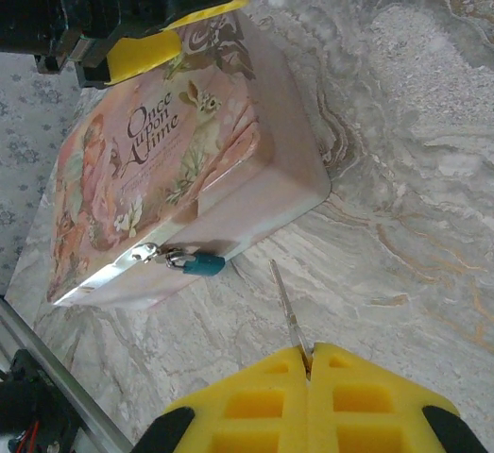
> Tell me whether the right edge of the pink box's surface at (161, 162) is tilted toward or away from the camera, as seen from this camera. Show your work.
Normal (right, down, forward): x=-0.68, y=-0.25, z=-0.69
Result: toward
